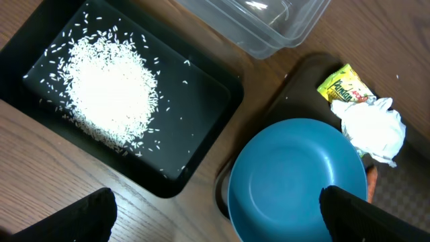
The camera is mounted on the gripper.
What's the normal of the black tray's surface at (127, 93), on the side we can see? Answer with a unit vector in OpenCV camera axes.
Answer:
x=0.14, y=-0.03, z=-0.99
